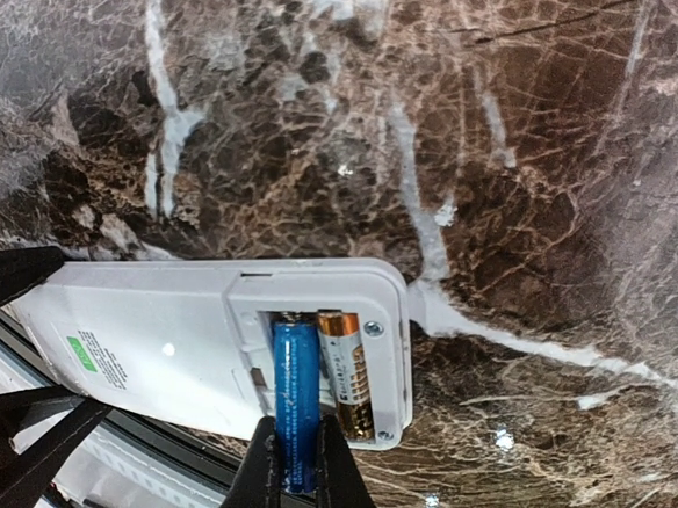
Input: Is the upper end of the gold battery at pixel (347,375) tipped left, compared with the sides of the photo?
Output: yes
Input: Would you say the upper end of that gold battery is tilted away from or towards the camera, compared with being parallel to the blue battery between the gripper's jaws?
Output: towards
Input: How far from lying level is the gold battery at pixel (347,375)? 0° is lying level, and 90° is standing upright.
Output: 0°
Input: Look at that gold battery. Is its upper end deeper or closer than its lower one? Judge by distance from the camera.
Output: closer
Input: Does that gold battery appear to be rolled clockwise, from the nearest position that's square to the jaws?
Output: no
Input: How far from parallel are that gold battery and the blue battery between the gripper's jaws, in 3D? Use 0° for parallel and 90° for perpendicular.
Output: 30°
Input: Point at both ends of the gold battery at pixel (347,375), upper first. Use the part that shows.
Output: (333,309) and (361,441)
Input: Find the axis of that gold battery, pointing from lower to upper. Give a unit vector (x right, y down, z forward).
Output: [-0.18, -0.86, -0.48]
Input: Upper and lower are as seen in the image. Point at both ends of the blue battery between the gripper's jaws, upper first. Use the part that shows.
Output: (294,313) and (299,493)
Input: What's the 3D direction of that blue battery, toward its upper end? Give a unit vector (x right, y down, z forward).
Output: [-0.03, -1.00, 0.00]
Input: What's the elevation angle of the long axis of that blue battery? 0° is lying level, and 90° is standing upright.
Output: 30°
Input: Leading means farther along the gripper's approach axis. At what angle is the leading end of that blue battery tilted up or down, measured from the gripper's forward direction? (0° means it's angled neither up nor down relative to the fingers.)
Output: up by 61°
